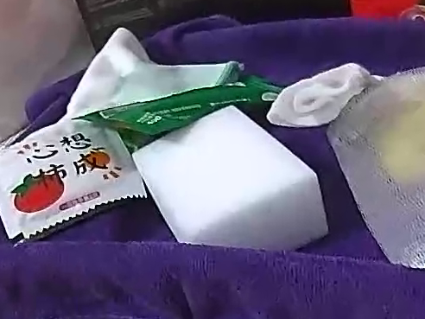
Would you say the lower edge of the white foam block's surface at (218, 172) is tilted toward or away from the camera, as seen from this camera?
toward
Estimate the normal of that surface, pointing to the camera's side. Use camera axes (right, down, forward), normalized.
[-0.32, -0.80, -0.50]
